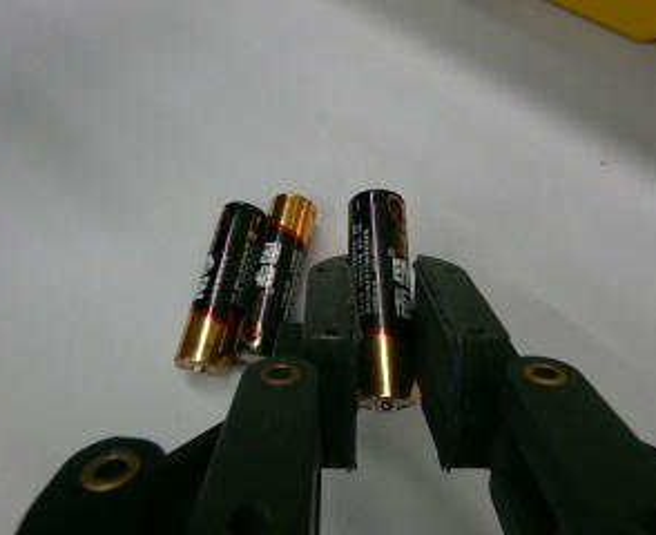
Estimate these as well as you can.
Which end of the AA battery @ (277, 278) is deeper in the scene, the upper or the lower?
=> the upper end
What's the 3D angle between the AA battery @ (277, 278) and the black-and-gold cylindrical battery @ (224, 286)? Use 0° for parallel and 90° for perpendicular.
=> 3°
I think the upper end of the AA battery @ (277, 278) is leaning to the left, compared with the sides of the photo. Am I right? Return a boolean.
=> false
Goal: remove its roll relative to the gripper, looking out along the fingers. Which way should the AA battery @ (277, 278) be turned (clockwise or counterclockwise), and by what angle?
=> turn it 15° counterclockwise
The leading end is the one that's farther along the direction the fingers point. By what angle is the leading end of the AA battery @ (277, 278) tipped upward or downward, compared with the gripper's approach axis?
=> 46° upward
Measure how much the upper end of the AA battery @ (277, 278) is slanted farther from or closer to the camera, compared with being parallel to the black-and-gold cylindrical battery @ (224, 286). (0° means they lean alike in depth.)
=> 1° farther from the camera
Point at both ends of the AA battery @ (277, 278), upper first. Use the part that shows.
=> (300, 195) and (254, 363)
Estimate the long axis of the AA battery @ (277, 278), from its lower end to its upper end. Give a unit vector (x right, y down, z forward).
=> x=0.20, y=-0.88, z=0.43
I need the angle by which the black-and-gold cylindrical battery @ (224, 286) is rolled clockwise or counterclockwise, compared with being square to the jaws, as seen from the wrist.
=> 11° clockwise
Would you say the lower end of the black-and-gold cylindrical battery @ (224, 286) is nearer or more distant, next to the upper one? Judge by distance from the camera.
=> nearer
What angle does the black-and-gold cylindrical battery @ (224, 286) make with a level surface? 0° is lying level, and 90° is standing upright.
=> 3°
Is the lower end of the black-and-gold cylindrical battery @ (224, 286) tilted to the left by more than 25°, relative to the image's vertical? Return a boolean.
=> false
